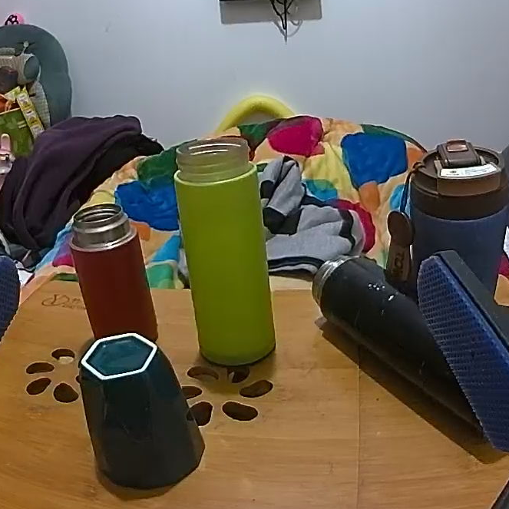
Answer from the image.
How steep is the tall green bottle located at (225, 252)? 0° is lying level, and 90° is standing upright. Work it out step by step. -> Ends: upper (208, 138); lower (242, 364)
Axis, lower to upper (right, down, forward): (-0.11, -0.89, -0.44)
Up: (-0.09, -0.88, -0.46)
Result: 88°
